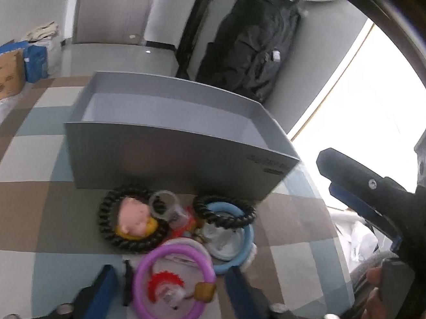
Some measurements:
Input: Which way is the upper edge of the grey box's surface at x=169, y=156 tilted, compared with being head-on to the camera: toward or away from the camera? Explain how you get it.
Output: Normal (right, down, forward): x=0.22, y=0.69, z=-0.69
Result: Toward
